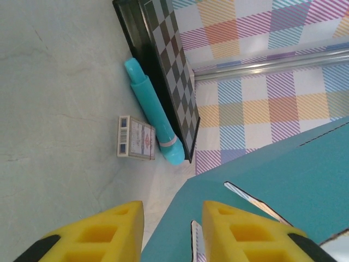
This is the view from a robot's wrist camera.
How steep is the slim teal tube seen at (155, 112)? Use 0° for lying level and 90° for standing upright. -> 4 degrees
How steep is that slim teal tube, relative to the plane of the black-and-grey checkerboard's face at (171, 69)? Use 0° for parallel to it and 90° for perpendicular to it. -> 4 degrees
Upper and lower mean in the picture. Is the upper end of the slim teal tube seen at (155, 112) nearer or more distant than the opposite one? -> Nearer
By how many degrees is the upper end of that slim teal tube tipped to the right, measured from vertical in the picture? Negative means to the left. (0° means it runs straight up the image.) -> -26
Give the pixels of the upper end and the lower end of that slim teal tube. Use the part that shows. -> (129, 59) and (179, 163)
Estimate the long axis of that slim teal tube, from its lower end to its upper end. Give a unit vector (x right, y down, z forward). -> x=-0.33, y=-0.74, z=-0.59
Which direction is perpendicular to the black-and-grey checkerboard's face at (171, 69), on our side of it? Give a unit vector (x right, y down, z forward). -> x=0.94, y=-0.07, z=-0.33
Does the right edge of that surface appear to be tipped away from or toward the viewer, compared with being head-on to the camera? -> Away
